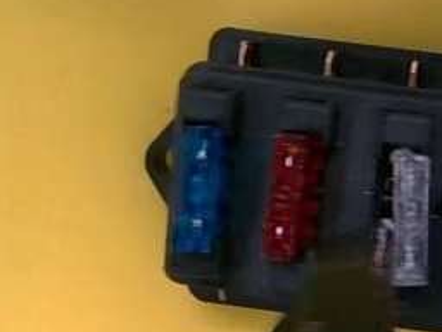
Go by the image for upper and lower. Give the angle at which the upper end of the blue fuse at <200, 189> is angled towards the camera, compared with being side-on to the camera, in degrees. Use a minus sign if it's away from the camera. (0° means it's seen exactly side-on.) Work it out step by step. Ends: upper <204, 124>; lower <195, 253>
Axis, lower to upper (right, down, forward): (0.07, -1.00, 0.06)
Result: -2
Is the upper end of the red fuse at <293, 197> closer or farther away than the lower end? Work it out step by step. Ends: upper <301, 133>; lower <285, 261>
Axis, lower to upper (right, down, forward): (0.11, -0.98, -0.14)
Result: Closer.
